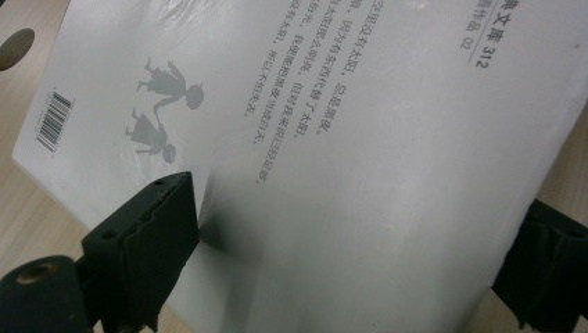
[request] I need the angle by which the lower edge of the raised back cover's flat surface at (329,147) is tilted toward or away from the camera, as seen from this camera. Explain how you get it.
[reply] Normal (right, down, forward): [-0.46, -0.12, -0.88]
Result: 11° toward the camera
